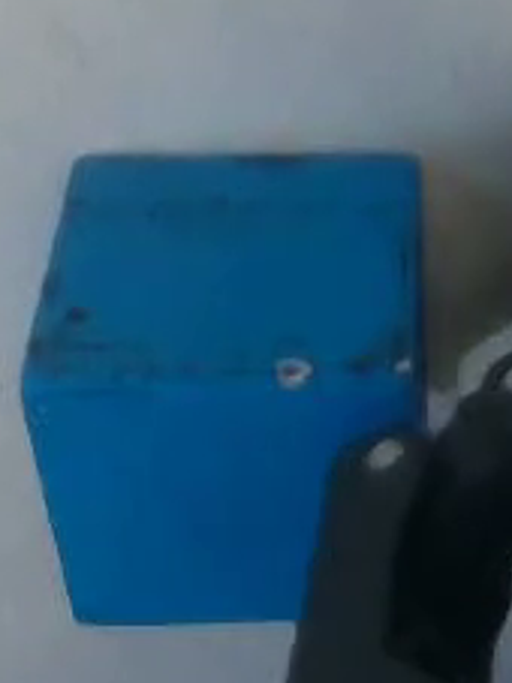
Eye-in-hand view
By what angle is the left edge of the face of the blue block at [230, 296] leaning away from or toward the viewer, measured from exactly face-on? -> 10 degrees away
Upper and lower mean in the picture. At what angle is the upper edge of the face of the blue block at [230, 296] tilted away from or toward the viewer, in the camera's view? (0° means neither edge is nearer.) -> 48 degrees away
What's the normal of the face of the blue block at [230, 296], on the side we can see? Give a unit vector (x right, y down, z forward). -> [-0.11, -0.73, -0.68]
